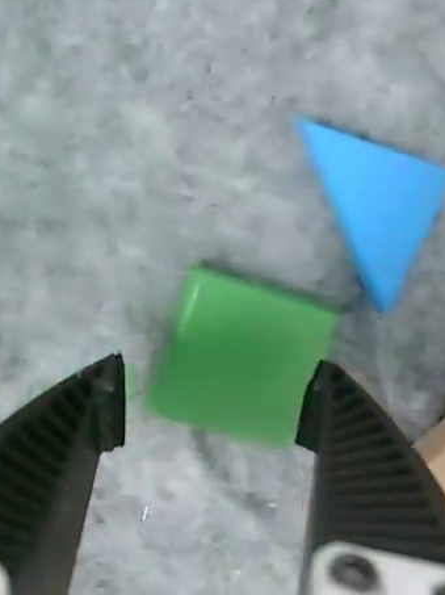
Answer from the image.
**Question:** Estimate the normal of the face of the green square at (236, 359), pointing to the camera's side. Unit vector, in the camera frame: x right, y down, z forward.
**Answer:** [0.08, 0.22, -0.97]

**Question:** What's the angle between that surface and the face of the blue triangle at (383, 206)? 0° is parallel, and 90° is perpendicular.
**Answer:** 4°

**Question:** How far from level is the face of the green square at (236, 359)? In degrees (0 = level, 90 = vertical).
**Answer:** 1°

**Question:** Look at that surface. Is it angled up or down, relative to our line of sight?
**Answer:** down

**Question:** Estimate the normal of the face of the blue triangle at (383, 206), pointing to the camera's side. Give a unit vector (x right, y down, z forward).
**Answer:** [0.03, 0.28, -0.96]

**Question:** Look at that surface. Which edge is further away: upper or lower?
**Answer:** lower

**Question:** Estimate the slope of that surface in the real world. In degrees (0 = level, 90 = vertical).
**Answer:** 4°

